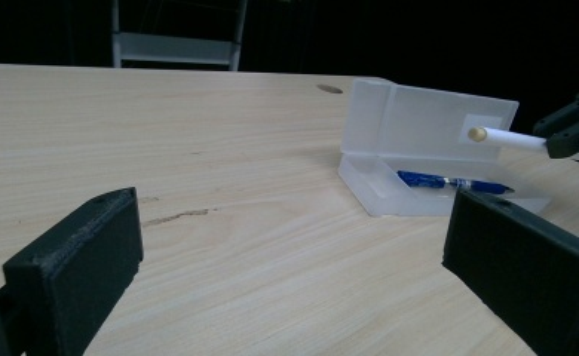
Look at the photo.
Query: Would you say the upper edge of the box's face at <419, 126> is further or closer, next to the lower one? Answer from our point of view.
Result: Closer.
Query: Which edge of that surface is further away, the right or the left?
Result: The right edge.
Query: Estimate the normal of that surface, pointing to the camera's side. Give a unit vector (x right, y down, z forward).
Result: (0.34, 0.42, -0.84)
